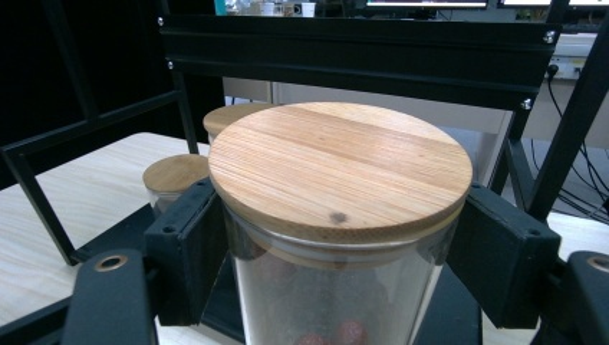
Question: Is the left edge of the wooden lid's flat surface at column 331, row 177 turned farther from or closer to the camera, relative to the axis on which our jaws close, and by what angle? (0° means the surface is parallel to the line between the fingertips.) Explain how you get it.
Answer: Normal (right, down, forward): x=0.00, y=-0.84, z=-0.55
Line between the fingertips: x=1.00, y=0.01, z=0.01
Result: 0 deg.

